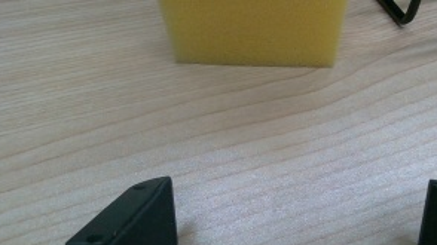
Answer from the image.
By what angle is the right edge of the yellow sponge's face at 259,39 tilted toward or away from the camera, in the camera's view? toward the camera by 4°
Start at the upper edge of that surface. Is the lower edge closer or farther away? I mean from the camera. farther away
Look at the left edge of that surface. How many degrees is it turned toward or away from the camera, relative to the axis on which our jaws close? away from the camera by 2°
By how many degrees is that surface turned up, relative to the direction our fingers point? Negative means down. -43
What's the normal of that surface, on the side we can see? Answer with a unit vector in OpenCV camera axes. (-0.12, 0.78, -0.62)
